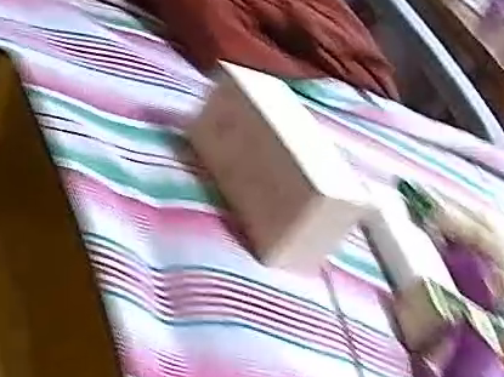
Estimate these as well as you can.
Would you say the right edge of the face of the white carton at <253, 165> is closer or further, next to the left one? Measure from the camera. closer
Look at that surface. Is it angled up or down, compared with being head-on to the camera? up
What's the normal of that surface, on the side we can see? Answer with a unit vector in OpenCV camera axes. x=-0.67, y=-0.09, z=-0.74
